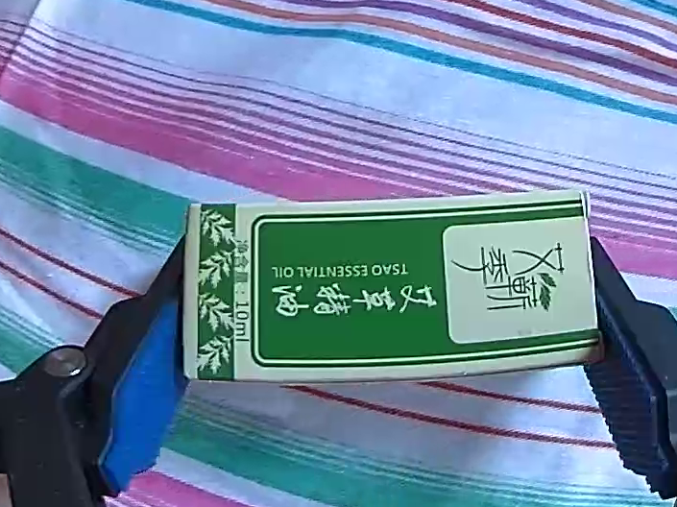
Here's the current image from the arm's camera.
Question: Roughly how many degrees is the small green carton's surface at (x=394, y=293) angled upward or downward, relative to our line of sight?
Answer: Upward by 6 degrees.

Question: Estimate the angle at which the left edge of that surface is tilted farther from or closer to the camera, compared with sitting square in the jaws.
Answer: Farther from the camera by 1 degree.

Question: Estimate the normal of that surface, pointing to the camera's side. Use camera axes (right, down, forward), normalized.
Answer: [-0.10, -0.16, -0.98]

